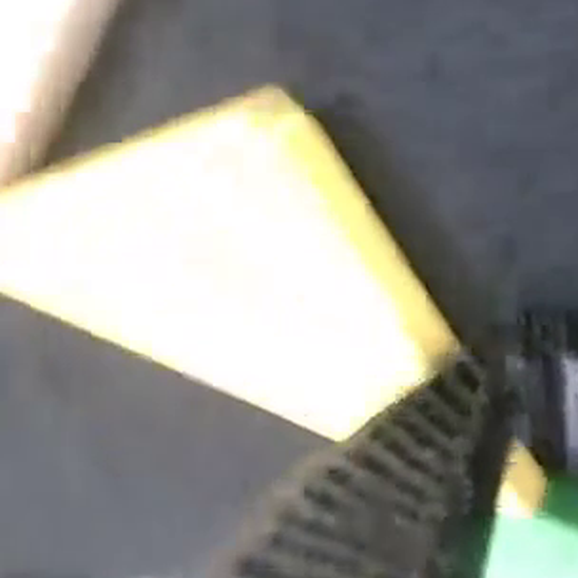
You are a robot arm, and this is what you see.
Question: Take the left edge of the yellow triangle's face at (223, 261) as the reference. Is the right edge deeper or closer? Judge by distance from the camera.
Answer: closer

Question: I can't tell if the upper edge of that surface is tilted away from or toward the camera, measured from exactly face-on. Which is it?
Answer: toward the camera

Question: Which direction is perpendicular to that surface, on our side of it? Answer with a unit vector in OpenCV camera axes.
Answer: [-0.49, 0.66, -0.57]

